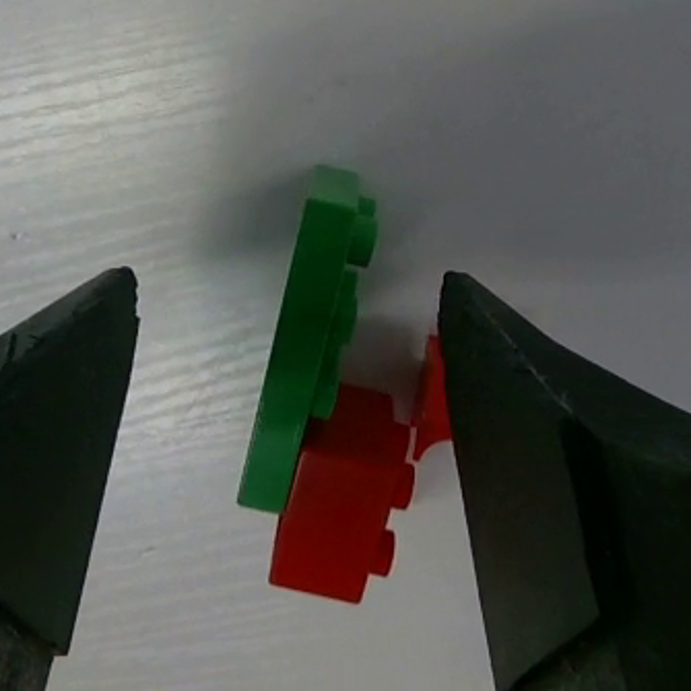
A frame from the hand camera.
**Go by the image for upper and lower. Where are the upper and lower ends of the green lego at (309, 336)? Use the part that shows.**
(353, 171) and (263, 512)

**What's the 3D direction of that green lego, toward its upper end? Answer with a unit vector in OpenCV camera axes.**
[0.25, -0.92, -0.31]

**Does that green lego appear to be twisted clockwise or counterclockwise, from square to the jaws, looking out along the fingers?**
clockwise

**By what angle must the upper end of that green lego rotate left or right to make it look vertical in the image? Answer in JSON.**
{"turn": "left", "degrees": 15}

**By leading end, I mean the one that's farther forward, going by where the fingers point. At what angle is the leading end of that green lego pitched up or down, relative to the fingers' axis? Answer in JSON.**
{"direction": "up", "degrees": 48}

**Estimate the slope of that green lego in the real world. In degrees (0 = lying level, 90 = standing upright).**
5°

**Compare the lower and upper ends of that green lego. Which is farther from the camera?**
the lower end

